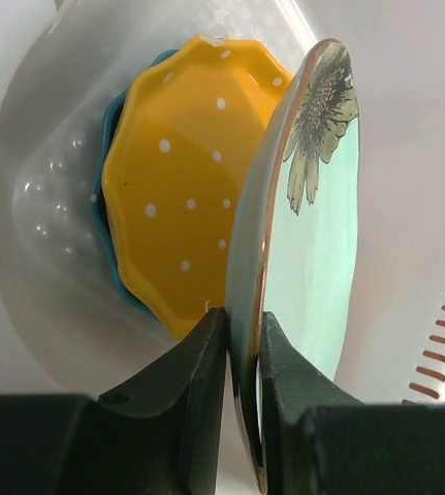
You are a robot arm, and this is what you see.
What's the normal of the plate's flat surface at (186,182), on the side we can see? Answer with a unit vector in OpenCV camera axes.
(0.65, 0.07, -0.76)
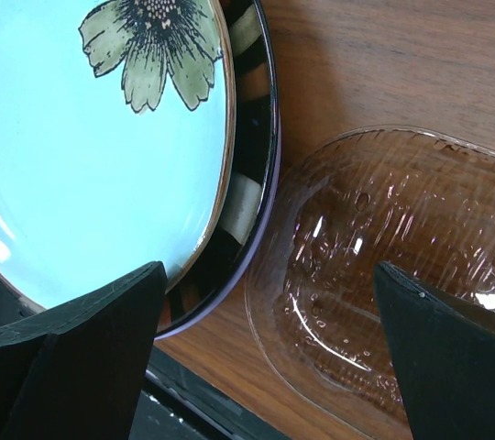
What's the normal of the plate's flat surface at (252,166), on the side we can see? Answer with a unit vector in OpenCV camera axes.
(-0.37, 0.17, -0.91)
